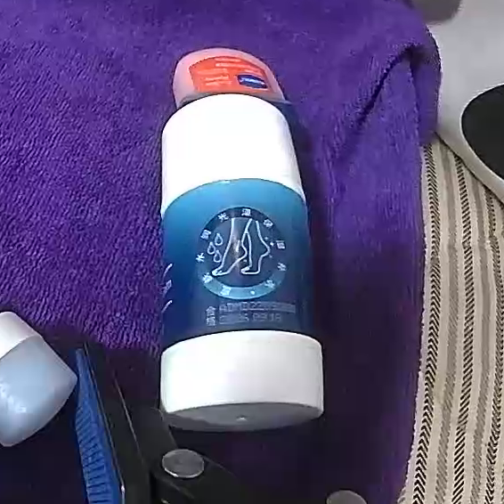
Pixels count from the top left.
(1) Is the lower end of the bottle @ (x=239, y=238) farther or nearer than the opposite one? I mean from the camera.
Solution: nearer
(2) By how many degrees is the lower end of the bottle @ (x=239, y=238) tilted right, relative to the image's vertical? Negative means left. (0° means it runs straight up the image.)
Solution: 1
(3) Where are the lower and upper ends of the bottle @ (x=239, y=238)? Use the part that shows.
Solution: (x=234, y=429) and (x=226, y=47)
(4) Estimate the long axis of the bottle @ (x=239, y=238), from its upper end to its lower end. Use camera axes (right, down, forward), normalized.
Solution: (0.03, 0.87, -0.49)
